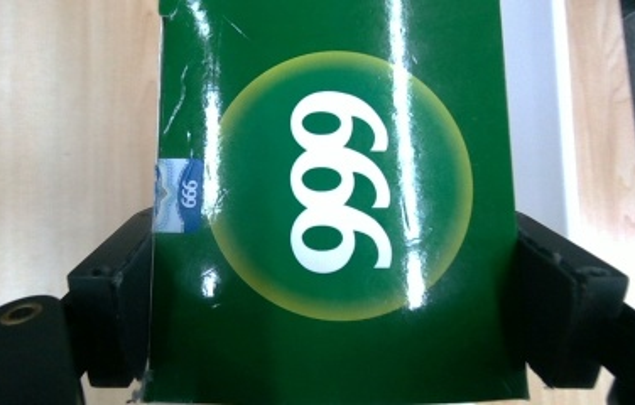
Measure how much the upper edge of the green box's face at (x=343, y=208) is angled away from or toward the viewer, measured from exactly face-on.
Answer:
away from the viewer by 3 degrees
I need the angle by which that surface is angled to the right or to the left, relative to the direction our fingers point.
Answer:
to the right by 1 degree
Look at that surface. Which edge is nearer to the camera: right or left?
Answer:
the left edge
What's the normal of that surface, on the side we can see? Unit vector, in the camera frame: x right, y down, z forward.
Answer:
x=0.08, y=-0.06, z=-0.99
